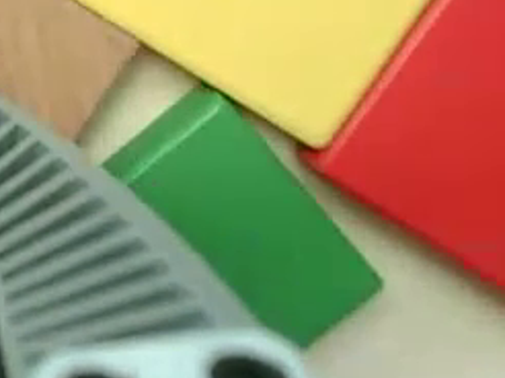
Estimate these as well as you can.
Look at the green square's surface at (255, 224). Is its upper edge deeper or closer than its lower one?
Closer.
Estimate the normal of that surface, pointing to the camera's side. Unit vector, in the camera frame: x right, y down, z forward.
[0.29, 0.33, -0.90]
